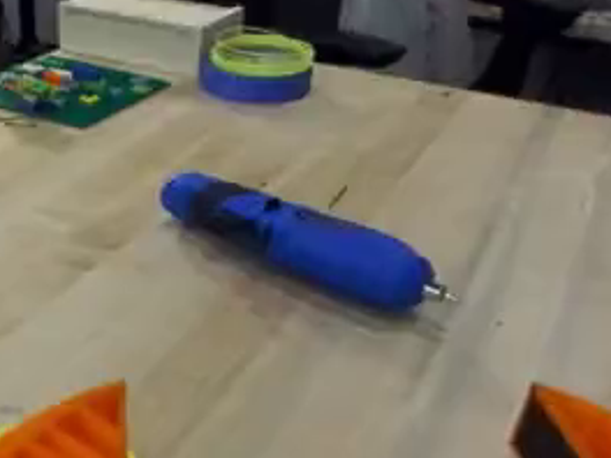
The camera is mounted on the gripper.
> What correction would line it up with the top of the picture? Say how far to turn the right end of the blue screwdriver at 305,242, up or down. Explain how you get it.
Ends: right 453,302; left 164,185
Result: turn it up by 22 deg
